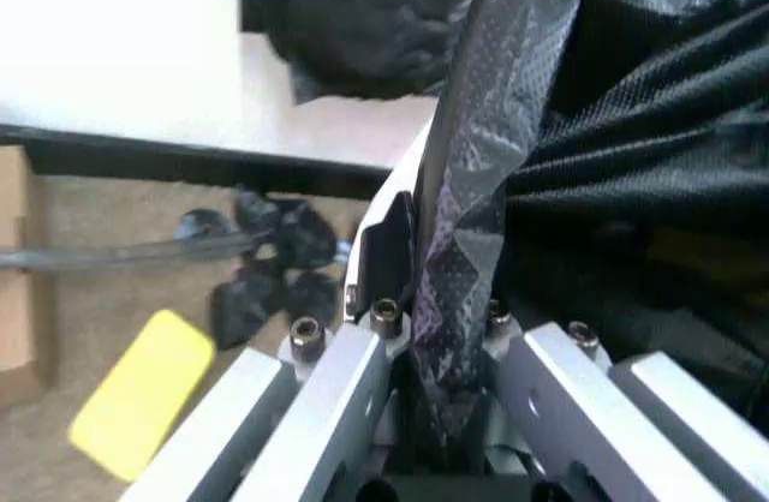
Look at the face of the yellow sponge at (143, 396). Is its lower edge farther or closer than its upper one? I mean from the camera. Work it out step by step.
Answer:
Normal (right, down, forward): (0.38, -0.51, -0.77)
Result: Closer.
